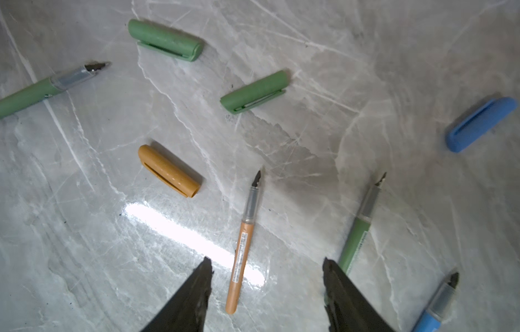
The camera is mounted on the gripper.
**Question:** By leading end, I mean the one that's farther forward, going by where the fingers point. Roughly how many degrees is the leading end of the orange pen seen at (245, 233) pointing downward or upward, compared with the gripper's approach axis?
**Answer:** 68° upward

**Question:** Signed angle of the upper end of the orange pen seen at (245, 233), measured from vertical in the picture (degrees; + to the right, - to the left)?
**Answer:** 12

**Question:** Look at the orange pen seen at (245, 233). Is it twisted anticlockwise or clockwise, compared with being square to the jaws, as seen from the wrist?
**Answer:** Clockwise

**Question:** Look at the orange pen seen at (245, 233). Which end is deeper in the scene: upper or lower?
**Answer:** The lower end

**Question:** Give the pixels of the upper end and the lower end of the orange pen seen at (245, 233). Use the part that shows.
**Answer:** (258, 170) and (229, 314)

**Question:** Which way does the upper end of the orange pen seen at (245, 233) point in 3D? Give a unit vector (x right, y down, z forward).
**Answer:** (0.21, -0.97, -0.09)

